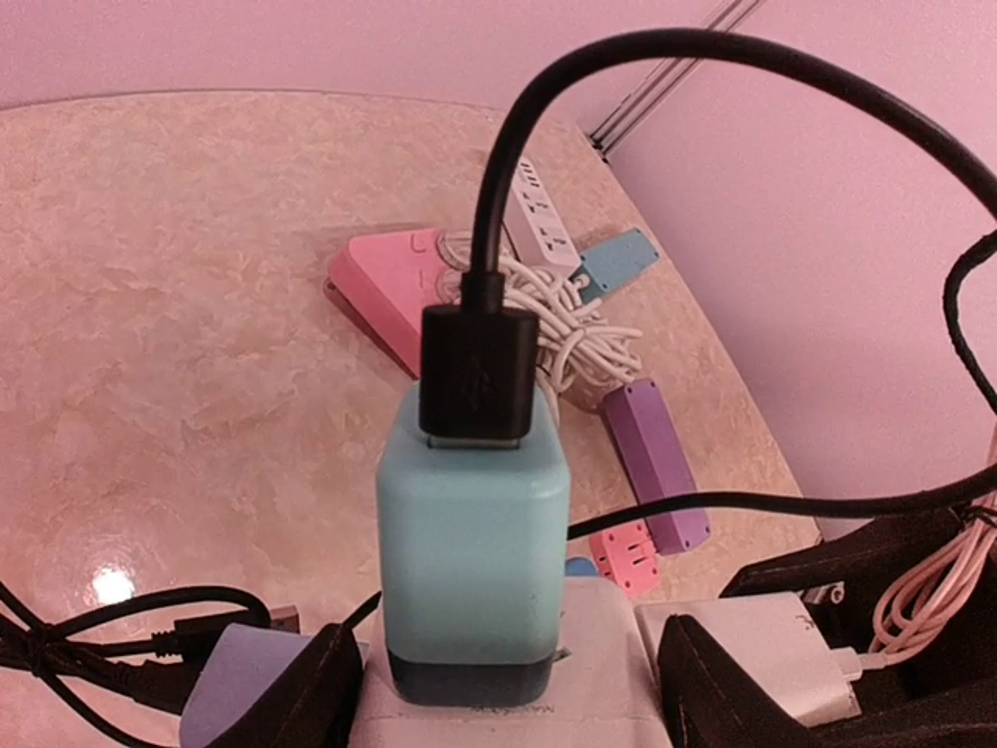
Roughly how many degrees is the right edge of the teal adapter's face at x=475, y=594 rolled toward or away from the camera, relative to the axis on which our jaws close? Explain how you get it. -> Normal (right, down, forward): [0.03, 0.28, -0.96]
Line between the fingertips: [1.00, -0.02, -0.01]
Result: away by 2°
